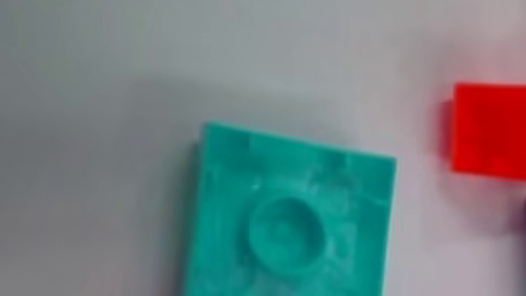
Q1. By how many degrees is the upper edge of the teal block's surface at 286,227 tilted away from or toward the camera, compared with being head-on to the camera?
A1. toward by 4°

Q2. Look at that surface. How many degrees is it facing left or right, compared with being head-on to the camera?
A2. right by 8°

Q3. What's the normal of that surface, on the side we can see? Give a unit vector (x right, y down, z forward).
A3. (0.12, 0.00, -0.99)

